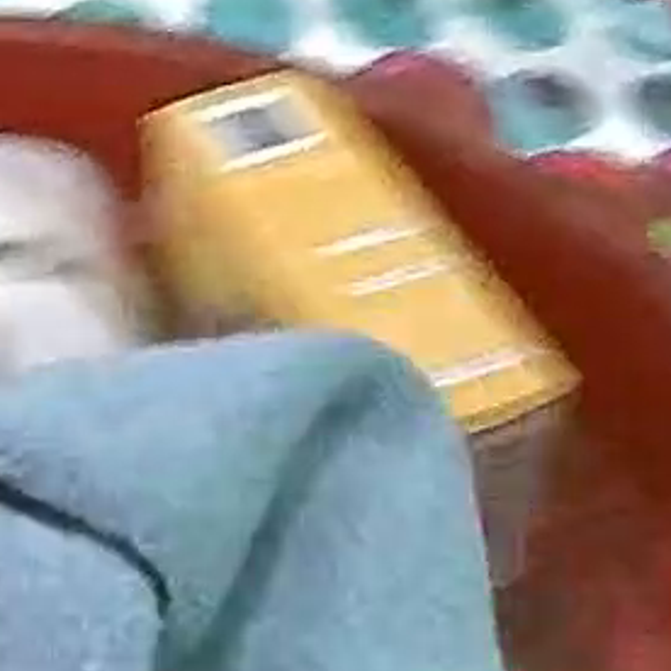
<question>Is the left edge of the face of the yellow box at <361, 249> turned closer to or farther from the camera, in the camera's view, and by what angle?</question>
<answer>closer by 5 degrees</answer>
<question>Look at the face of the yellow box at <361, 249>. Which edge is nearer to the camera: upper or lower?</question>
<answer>lower</answer>
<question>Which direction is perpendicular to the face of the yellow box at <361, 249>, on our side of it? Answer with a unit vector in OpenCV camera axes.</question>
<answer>[0.05, -0.70, -0.71]</answer>
